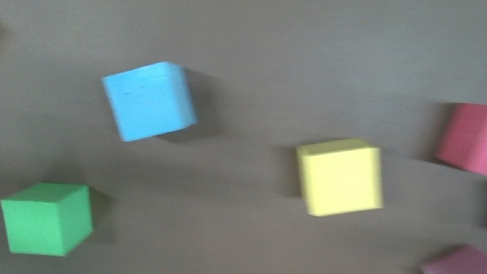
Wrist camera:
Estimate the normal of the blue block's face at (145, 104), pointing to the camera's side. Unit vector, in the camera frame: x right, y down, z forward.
x=-0.06, y=0.15, z=-0.99
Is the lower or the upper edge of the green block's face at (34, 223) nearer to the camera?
Upper.
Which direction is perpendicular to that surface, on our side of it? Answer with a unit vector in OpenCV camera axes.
x=-0.04, y=0.11, z=-0.99
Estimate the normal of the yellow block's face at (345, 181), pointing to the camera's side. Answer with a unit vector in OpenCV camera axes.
x=-0.06, y=0.13, z=-0.99
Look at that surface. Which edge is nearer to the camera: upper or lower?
Upper.
